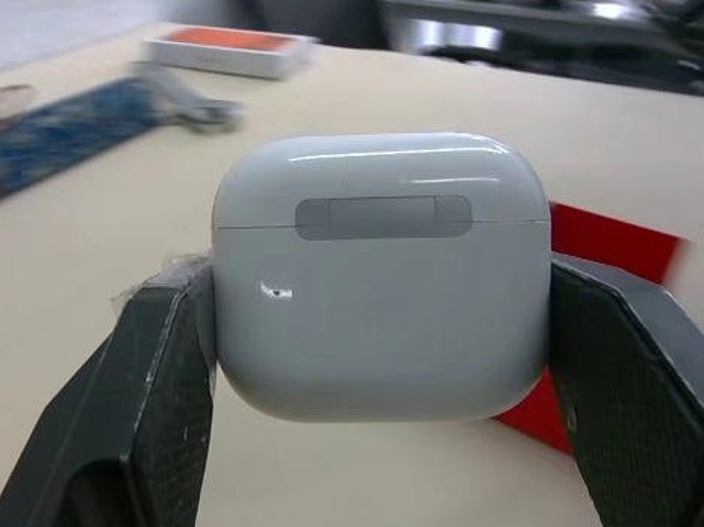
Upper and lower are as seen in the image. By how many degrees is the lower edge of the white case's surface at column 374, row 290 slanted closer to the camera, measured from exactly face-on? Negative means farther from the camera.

-7

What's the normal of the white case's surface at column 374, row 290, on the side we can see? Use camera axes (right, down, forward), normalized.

x=-0.03, y=0.07, z=-1.00

